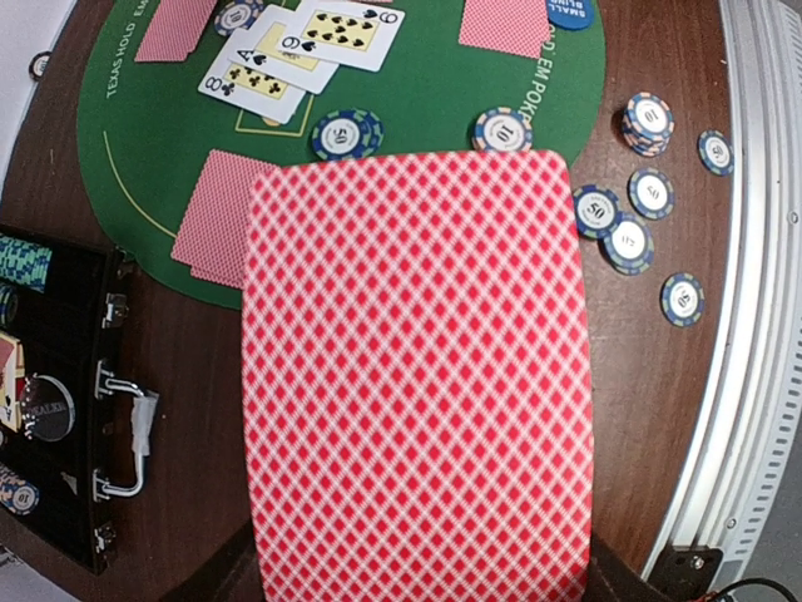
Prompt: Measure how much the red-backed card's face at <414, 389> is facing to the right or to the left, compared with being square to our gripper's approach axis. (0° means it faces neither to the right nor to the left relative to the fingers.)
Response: left by 5°

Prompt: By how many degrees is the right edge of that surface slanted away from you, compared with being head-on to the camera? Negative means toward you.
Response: -4

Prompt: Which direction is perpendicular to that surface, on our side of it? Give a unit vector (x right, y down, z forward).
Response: (-0.10, -0.11, -0.99)

